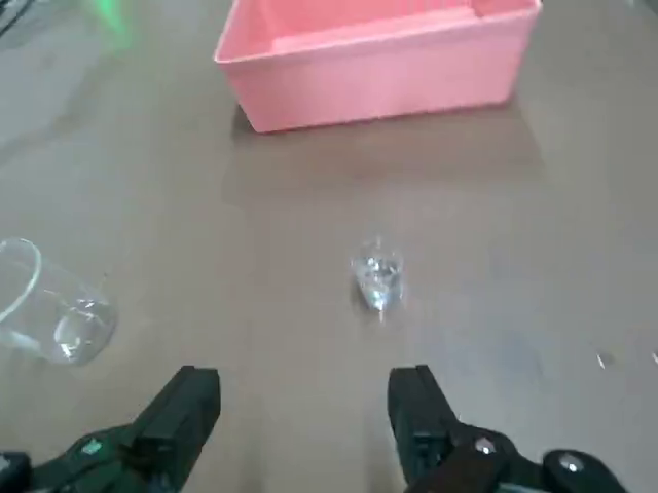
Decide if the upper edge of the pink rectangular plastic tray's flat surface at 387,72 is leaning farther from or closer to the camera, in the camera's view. closer
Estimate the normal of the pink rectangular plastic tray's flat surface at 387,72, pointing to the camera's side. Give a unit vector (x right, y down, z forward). x=-0.01, y=0.87, z=-0.49
